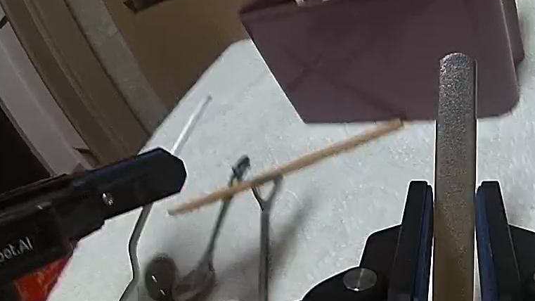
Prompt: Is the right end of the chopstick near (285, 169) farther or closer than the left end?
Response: Closer.

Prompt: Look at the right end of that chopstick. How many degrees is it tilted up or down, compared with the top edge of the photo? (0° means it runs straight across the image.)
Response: 22 deg up.

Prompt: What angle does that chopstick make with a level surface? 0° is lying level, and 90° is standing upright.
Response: 1 deg.

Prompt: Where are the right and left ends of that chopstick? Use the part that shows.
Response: (403, 121) and (169, 215)

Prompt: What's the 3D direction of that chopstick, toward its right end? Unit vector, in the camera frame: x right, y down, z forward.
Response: [0.87, -0.36, -0.34]

